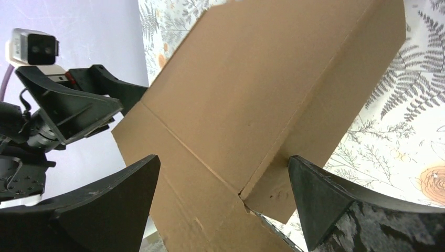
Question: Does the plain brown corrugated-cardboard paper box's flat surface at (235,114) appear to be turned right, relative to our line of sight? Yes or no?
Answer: No

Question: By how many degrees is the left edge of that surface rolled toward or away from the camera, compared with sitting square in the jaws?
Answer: Away from the camera by 37 deg

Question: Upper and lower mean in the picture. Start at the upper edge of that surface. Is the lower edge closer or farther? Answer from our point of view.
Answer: Closer

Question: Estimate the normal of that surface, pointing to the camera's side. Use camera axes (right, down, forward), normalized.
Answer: [-0.62, -0.47, -0.62]

